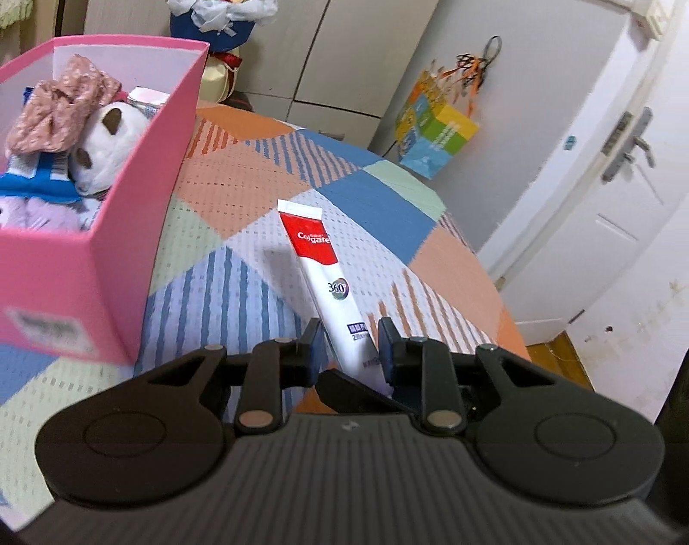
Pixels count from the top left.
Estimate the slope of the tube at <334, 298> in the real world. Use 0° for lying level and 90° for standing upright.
10°.
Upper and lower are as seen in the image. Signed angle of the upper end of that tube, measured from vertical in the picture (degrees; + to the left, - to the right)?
22
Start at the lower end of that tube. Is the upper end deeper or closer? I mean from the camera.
Deeper.
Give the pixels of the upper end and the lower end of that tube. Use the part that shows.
<292, 194> and <377, 400>
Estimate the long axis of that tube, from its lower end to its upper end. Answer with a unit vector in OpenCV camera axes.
(-0.37, -0.86, 0.34)
